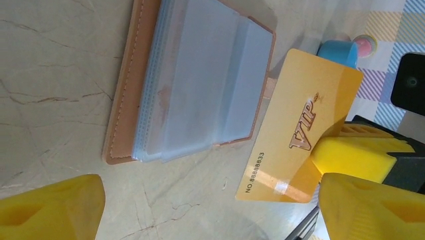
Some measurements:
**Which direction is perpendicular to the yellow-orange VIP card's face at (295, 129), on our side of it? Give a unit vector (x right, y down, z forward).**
[0.27, 0.39, -0.88]

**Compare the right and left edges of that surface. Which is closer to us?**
The left edge.

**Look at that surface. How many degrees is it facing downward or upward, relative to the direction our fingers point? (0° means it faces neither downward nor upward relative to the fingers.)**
9 degrees upward.

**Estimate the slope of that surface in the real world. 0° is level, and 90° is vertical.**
37 degrees.

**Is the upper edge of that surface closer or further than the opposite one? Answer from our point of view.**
Closer.

